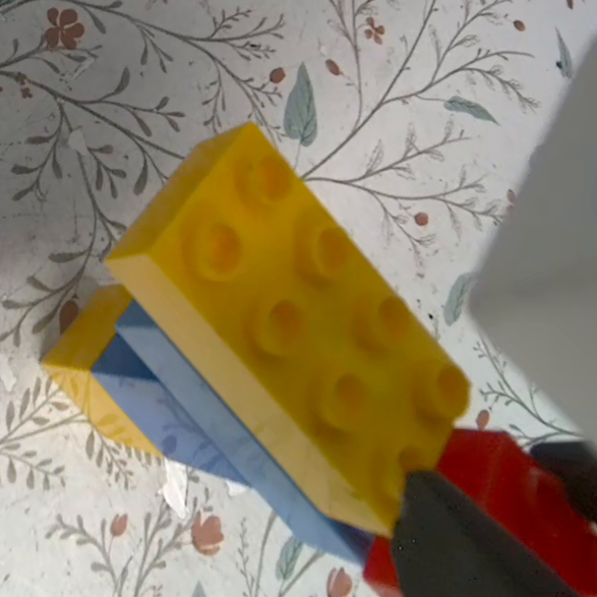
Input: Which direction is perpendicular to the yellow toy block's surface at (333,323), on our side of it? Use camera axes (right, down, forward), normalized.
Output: x=0.58, y=-0.03, z=-0.82
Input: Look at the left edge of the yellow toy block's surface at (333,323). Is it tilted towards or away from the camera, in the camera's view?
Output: Towards.
